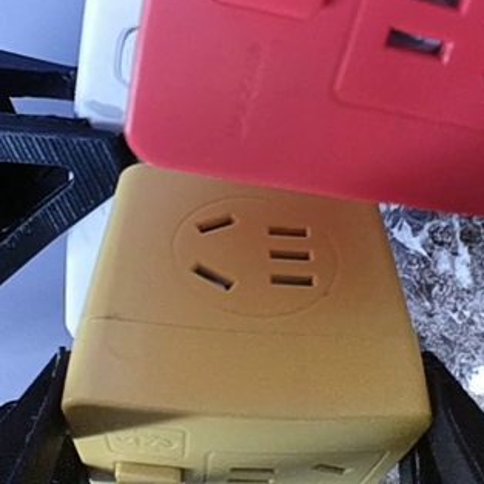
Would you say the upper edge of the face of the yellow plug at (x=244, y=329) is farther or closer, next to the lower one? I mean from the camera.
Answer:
farther
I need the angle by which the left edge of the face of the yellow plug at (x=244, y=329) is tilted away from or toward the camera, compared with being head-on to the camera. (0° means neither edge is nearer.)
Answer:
toward the camera by 6 deg
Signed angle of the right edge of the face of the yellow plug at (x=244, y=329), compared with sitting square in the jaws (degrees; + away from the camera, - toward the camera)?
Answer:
6
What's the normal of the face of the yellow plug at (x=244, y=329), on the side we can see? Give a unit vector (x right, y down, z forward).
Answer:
(0.08, -0.67, -0.73)
